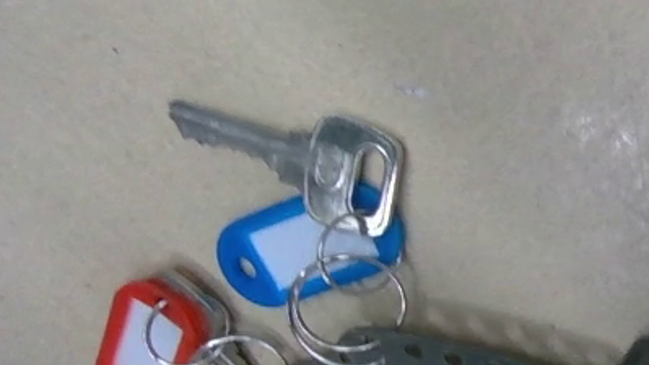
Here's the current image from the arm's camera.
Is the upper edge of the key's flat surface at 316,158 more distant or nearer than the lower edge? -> Nearer.
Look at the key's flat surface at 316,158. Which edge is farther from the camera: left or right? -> Left.
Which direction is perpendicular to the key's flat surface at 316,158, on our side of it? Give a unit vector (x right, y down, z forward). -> (-0.59, 0.31, -0.75)
